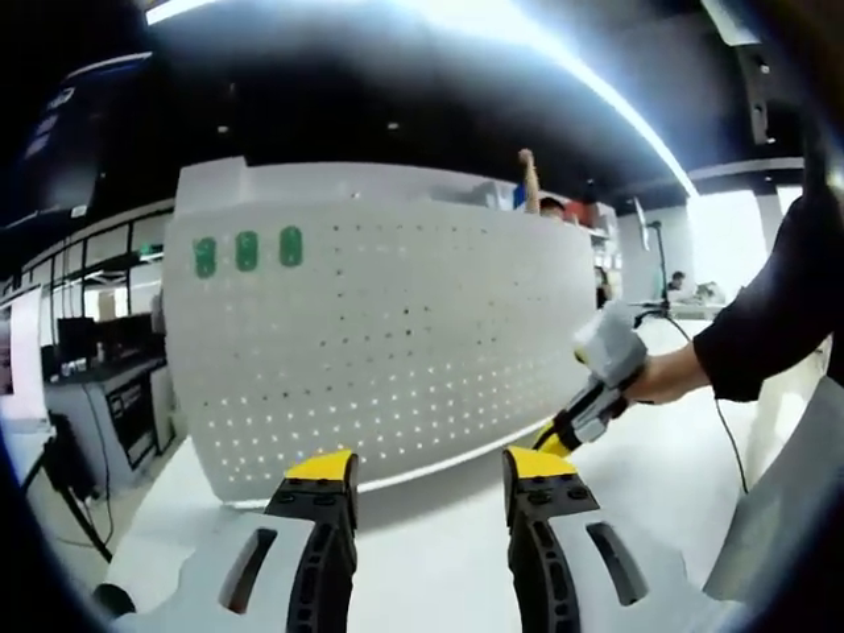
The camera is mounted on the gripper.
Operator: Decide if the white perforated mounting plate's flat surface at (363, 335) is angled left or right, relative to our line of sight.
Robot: right
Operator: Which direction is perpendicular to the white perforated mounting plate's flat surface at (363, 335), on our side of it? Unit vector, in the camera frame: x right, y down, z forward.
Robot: (0.41, 0.03, -0.91)
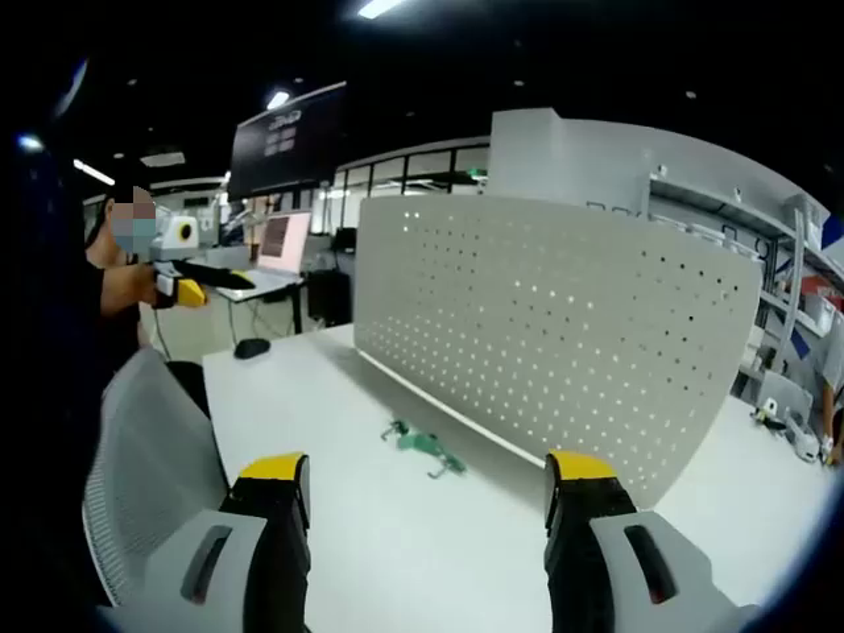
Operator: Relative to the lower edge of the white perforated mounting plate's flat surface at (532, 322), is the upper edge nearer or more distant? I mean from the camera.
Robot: nearer
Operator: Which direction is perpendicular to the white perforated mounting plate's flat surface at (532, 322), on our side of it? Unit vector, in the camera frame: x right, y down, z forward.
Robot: (-0.70, 0.15, -0.69)
